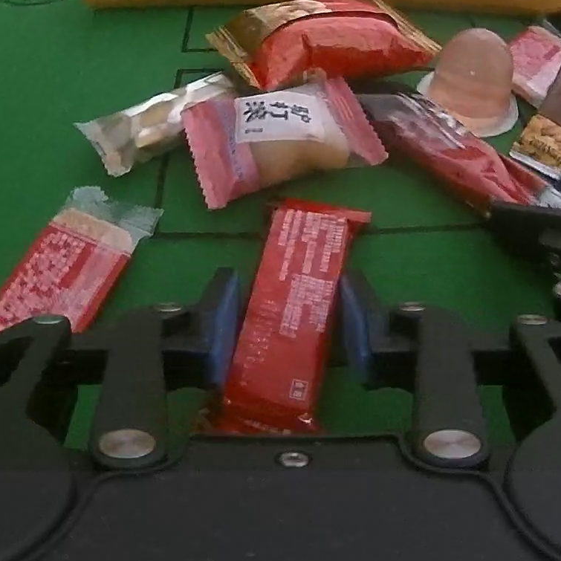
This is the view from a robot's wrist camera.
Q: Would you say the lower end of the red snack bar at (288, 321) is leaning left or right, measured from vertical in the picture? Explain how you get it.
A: Ends: lower (260, 441); upper (315, 200)
Result: Left
